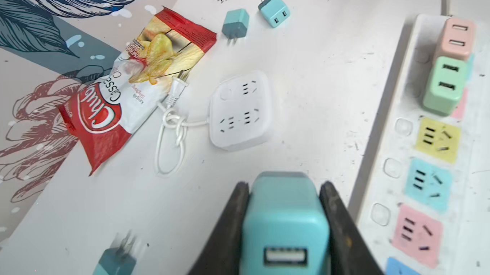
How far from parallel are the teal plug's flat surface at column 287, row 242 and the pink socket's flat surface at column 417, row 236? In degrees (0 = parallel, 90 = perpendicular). 39°
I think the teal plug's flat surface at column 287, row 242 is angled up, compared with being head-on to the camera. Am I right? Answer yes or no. No
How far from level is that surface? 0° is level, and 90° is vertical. 39°
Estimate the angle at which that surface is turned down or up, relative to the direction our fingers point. 25° up
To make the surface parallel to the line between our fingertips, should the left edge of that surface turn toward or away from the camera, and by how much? 0°
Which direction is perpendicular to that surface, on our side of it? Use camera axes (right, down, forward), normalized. [-0.14, 0.33, -0.93]
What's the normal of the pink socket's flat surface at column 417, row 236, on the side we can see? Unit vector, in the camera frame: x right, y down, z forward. [-0.46, -0.25, -0.85]
